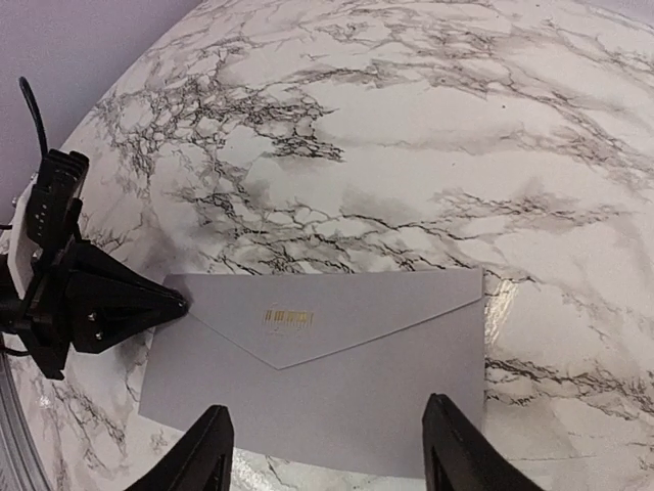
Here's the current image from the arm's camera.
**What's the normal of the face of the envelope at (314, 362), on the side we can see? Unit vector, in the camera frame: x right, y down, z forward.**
[-0.32, -0.44, -0.84]

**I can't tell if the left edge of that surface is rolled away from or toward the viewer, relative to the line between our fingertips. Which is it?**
away

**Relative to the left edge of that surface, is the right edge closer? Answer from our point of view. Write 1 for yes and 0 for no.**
1

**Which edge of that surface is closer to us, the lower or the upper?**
lower

